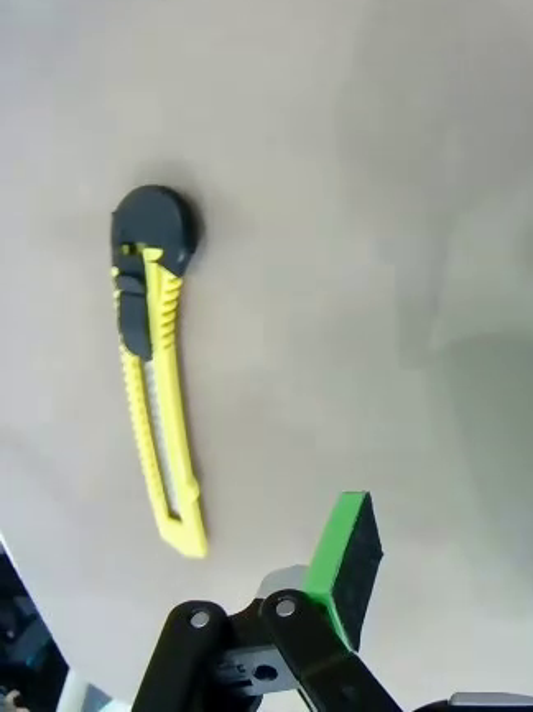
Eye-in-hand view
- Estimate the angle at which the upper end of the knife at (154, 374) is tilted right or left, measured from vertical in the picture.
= left by 7 degrees
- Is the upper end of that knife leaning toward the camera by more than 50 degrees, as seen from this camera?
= no
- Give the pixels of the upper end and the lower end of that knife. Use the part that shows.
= (144, 186) and (187, 560)
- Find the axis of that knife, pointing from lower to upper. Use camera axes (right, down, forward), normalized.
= (-0.01, -0.89, -0.46)
